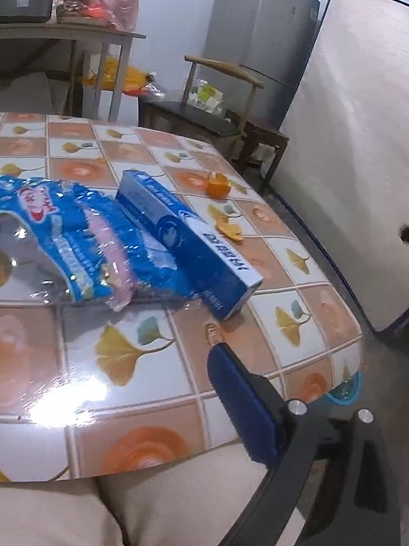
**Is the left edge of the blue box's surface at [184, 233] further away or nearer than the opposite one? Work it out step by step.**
Normal (right, down, forward): (-0.51, 0.10, -0.85)
Result: further away

